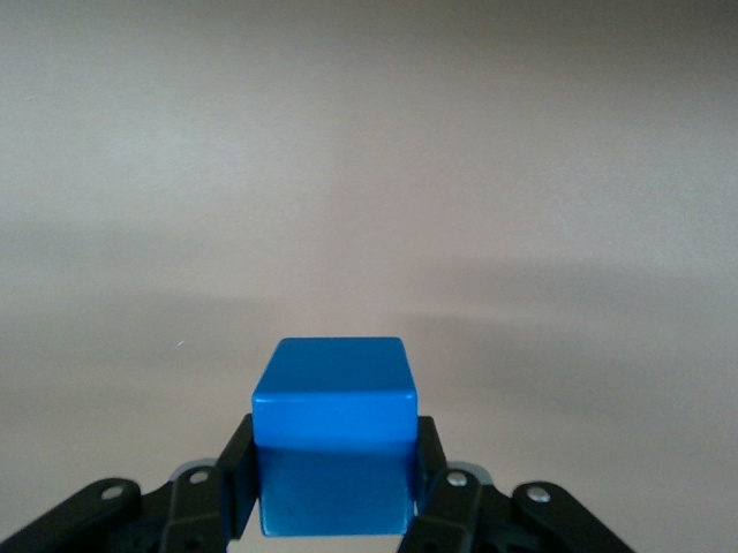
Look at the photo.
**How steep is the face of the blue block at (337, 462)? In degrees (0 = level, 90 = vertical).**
4°

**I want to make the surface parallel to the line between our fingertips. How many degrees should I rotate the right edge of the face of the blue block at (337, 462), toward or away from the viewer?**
turn it toward the viewer by 1°

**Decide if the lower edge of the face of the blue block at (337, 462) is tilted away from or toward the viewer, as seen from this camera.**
away

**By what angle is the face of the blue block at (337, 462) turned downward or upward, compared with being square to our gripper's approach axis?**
down by 3°

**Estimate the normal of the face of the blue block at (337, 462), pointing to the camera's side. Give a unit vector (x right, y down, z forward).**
(0.03, 0.17, -0.98)

